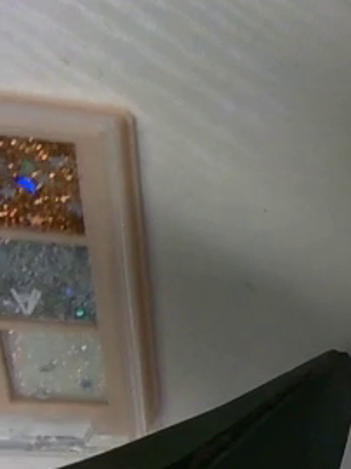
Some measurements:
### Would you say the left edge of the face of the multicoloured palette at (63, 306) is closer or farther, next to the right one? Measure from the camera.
farther

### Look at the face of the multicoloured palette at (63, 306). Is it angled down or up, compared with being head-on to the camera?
down

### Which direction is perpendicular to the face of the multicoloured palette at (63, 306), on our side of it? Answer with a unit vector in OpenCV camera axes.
x=-0.29, y=0.43, z=-0.86

